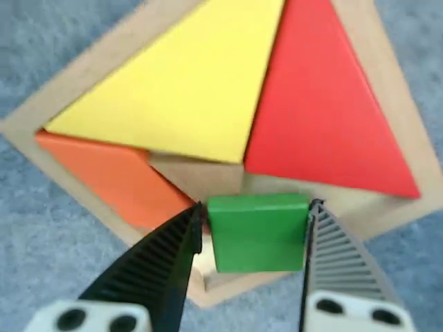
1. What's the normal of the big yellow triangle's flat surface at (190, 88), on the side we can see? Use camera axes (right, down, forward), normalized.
(-0.03, 0.50, -0.87)
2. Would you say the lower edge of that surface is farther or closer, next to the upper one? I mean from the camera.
Farther.
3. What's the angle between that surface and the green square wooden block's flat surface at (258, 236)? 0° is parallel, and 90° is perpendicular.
1 deg.
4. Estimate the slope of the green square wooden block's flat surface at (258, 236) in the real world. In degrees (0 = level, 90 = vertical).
0 deg.
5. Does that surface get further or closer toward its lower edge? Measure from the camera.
Further.
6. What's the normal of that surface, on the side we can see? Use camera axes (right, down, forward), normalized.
(-0.02, 0.52, -0.86)
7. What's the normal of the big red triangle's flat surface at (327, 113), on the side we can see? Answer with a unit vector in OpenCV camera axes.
(-0.01, 0.49, -0.87)
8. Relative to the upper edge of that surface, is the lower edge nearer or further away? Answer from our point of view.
Further away.
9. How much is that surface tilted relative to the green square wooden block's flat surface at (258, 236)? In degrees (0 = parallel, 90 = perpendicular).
2 deg.
